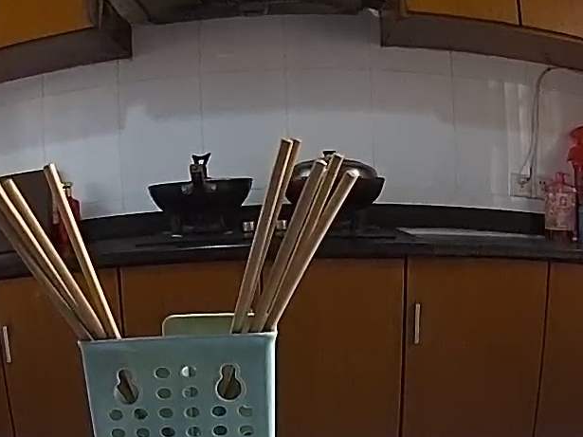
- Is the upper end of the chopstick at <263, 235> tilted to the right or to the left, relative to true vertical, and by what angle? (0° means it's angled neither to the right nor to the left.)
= 16° right
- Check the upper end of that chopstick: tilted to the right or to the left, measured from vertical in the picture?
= right
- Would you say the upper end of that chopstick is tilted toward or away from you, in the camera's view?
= toward
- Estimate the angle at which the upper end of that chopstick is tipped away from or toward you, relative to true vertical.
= 19° toward
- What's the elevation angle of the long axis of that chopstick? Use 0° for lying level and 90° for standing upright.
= 65°
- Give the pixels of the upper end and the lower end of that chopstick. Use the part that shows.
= <291, 138> and <236, 333>
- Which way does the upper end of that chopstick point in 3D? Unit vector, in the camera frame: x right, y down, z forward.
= x=0.27, y=-0.91, z=-0.31
